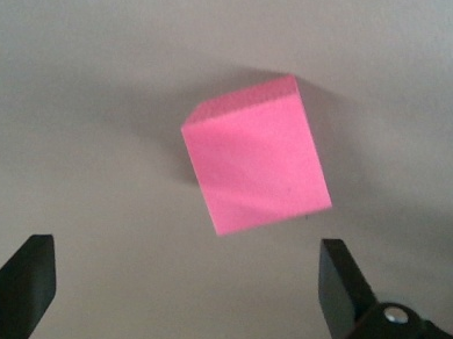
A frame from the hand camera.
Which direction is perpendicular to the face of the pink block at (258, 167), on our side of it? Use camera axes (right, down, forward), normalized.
[-0.11, 0.33, -0.94]

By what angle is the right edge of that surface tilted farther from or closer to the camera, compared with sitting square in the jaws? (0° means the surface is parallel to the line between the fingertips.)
8° closer to the camera

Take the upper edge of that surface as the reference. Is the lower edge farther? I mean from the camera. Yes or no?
Yes

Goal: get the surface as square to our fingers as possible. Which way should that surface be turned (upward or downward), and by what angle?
Turn it 4° upward

